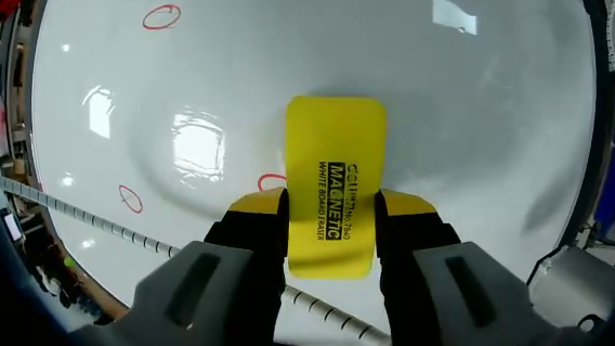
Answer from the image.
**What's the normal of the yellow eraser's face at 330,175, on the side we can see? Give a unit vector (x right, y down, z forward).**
(-0.10, 0.24, -0.97)

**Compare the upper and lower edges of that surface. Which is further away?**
lower

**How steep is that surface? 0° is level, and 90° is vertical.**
6 degrees

